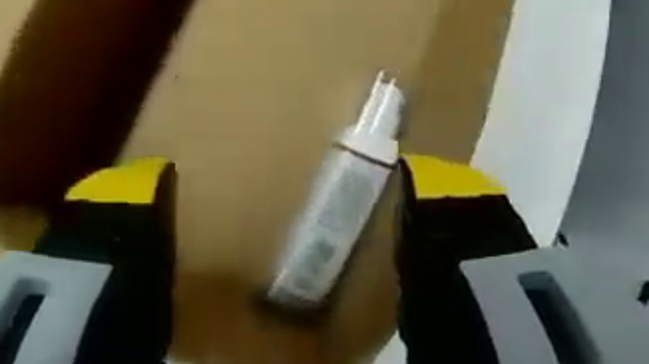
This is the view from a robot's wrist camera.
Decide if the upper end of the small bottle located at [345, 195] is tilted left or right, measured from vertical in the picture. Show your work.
Ends: upper [396, 77]; lower [286, 308]
Result: right

